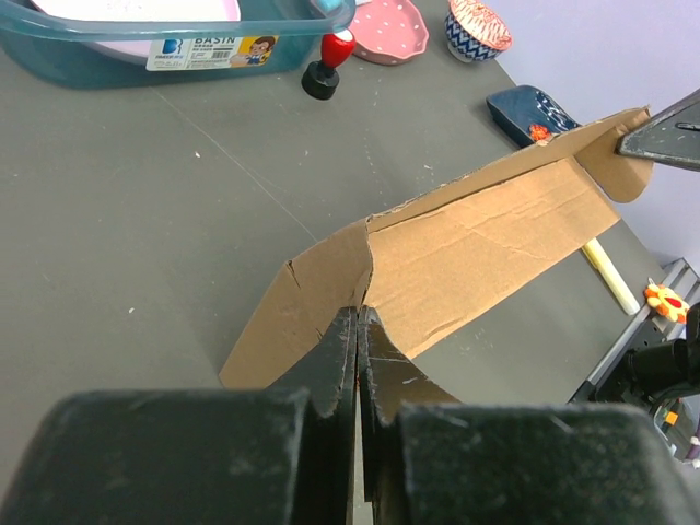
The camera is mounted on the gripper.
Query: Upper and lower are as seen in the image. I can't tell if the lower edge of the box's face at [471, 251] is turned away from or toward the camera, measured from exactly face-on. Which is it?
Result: toward
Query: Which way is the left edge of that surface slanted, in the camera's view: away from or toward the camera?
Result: toward
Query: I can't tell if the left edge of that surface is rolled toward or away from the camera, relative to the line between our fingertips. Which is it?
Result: toward
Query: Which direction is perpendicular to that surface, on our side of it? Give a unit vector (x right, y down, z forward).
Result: (0.39, -0.44, -0.81)
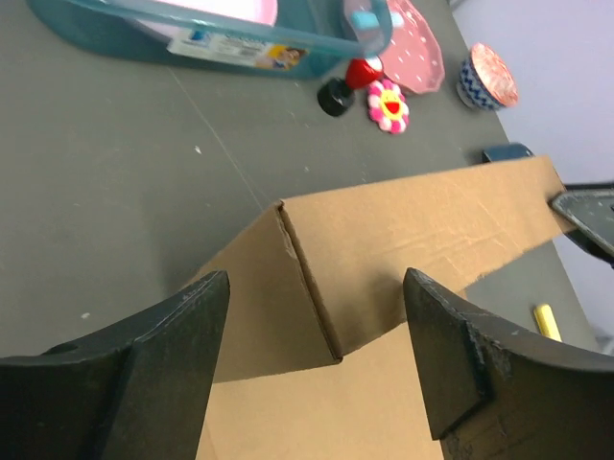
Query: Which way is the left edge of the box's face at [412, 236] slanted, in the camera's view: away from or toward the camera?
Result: toward
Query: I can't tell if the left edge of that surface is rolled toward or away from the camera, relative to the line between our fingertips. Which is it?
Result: toward
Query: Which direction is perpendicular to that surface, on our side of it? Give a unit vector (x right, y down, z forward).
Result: (0.55, -0.34, -0.76)
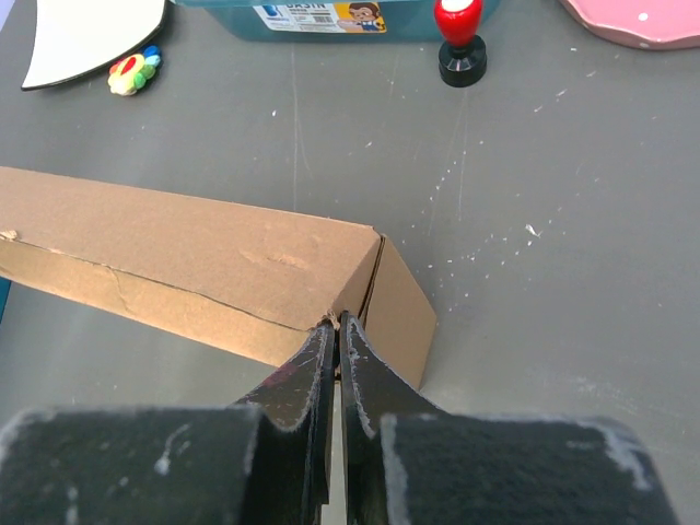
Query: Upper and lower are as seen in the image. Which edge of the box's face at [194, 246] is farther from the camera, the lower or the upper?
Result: upper
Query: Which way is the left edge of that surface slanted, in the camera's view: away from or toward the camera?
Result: away
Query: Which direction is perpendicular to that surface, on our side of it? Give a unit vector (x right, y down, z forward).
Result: (-0.11, -0.72, -0.68)
